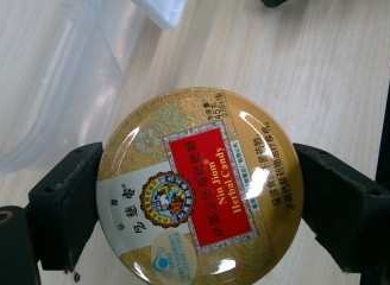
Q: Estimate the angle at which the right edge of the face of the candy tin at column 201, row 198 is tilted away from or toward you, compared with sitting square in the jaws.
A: 1 degree toward
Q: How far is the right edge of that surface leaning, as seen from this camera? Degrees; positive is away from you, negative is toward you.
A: 5
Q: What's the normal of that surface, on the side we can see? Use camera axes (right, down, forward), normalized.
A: (0.07, -0.04, -1.00)
